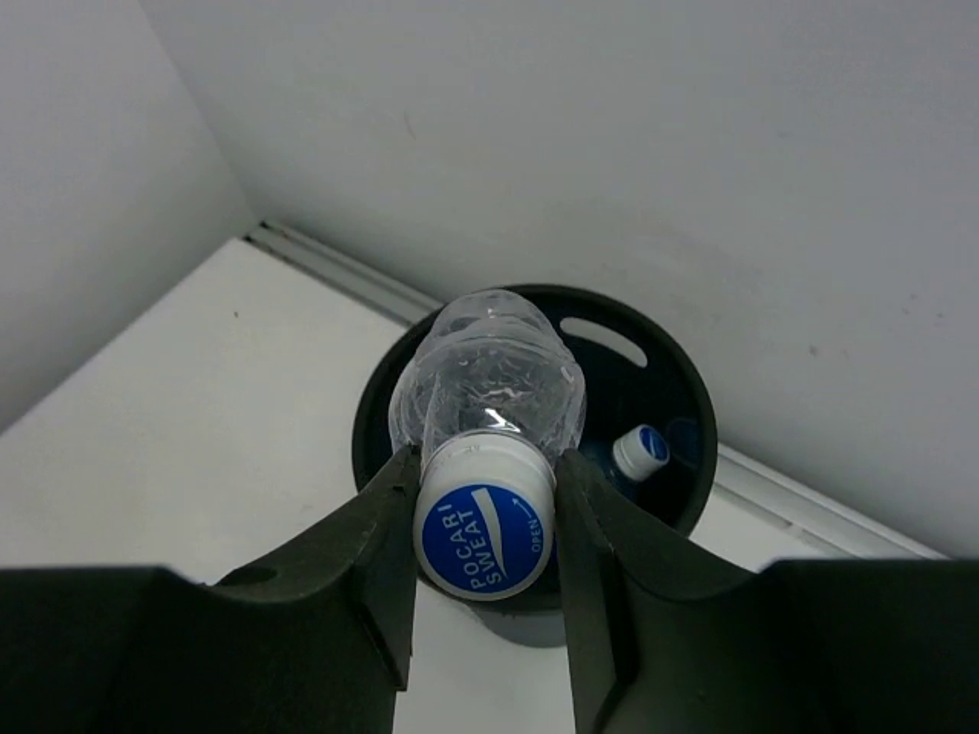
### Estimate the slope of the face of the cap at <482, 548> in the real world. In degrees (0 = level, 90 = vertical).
42 deg

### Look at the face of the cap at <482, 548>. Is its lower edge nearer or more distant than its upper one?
more distant

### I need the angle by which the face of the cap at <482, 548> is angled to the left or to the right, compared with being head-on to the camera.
1 deg to the left

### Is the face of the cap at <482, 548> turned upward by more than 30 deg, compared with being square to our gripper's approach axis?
yes

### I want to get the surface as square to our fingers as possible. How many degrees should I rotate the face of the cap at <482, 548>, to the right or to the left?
0 deg

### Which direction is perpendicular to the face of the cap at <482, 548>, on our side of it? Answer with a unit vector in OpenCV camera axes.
[-0.01, 0.12, -0.99]

